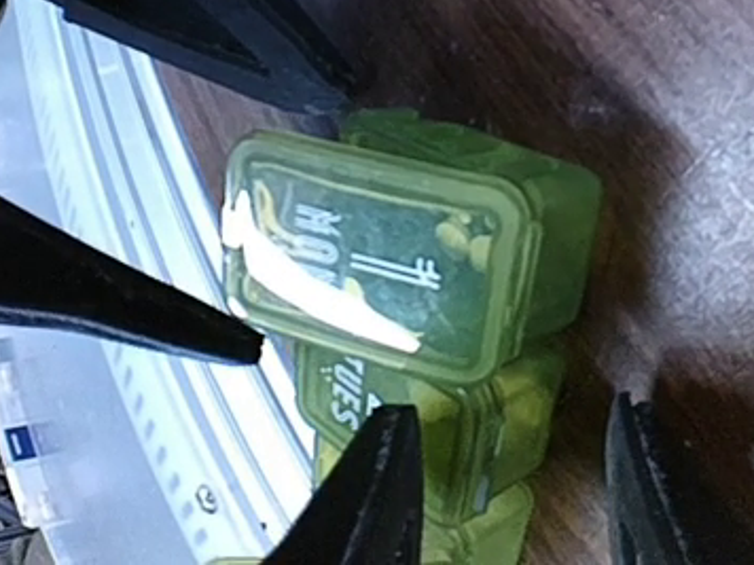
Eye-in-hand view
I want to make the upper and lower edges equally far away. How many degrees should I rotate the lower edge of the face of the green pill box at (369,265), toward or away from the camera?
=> Turn it 18° toward the camera.
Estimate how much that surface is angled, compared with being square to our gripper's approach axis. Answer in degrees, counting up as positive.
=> 23
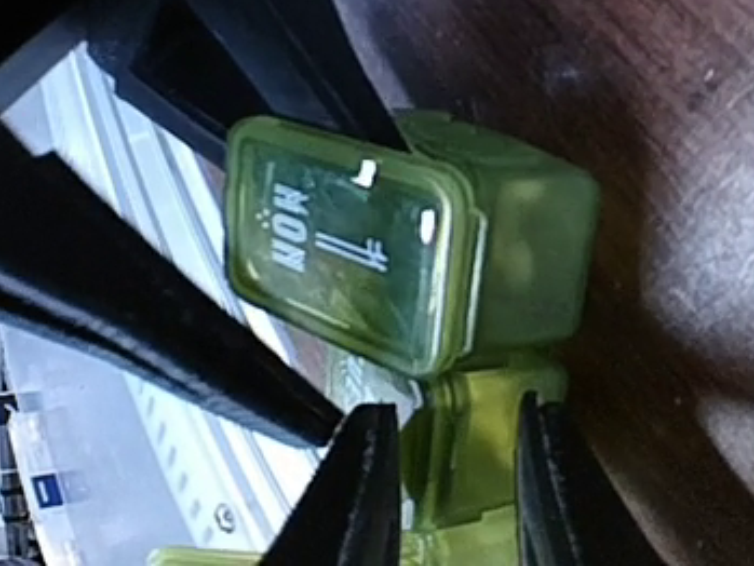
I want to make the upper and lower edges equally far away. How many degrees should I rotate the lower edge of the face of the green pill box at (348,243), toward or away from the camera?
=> Turn it 15° toward the camera.
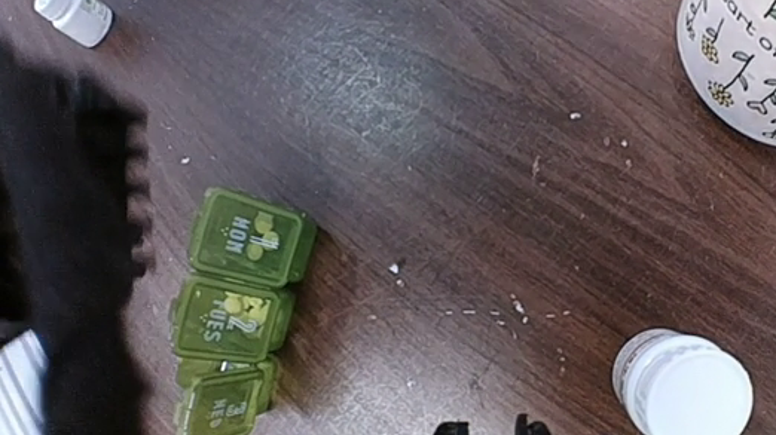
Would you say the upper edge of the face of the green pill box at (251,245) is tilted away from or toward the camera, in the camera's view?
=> Toward the camera.
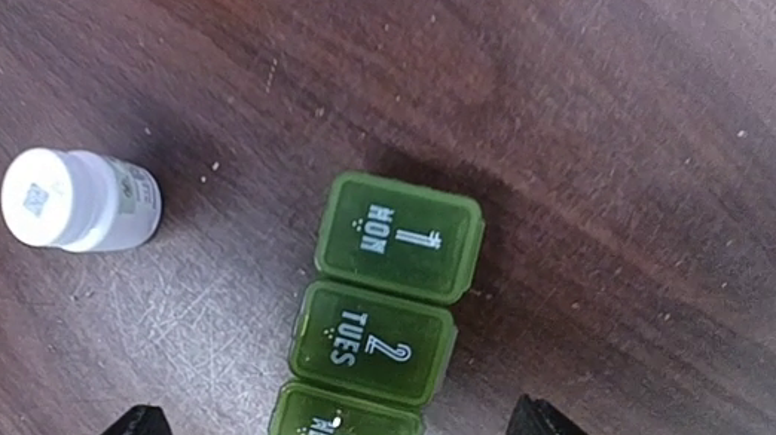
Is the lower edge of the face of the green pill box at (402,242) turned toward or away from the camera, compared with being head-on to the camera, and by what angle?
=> 3° away from the camera.
